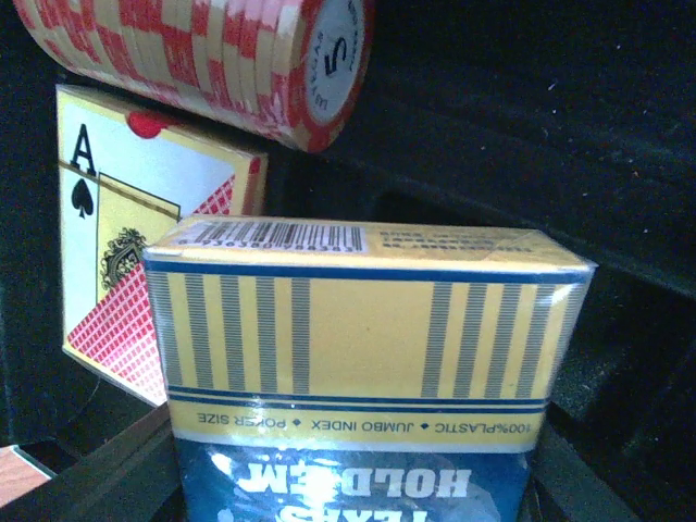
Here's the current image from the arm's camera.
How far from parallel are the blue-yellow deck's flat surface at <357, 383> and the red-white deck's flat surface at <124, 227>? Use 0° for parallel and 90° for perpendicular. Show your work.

Normal (right, down, forward): (0.01, 0.31, -0.95)
Other normal: (-0.36, 0.29, -0.88)
Result: 22°

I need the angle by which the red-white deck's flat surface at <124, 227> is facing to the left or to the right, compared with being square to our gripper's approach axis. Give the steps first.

Normal (right, down, forward): (-0.36, 0.29, -0.88)
Fingers: (0.02, -0.44, 0.90)
Result: To the left by 20°

